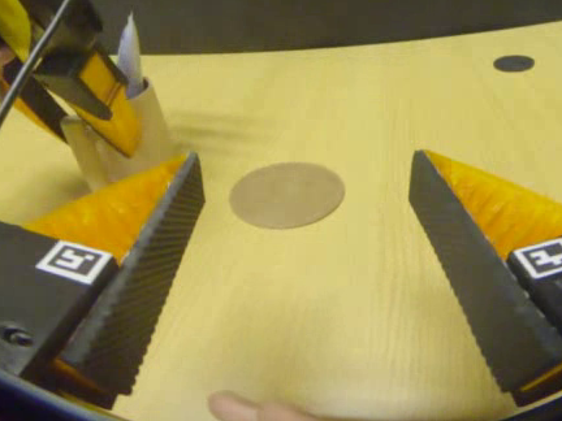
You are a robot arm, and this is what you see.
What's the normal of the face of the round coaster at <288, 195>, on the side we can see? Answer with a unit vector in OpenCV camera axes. x=-0.18, y=-0.69, z=-0.71
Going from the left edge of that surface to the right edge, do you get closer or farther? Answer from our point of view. closer
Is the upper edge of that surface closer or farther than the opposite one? farther
